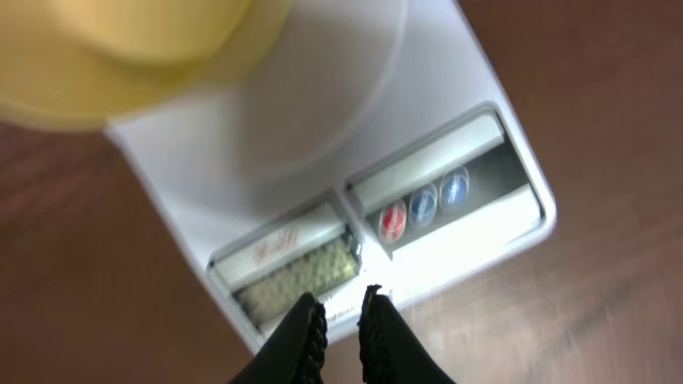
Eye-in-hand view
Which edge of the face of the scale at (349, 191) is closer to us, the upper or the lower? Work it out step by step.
Normal (right, down, forward): (-0.07, 0.21, -0.98)
Result: Upper.
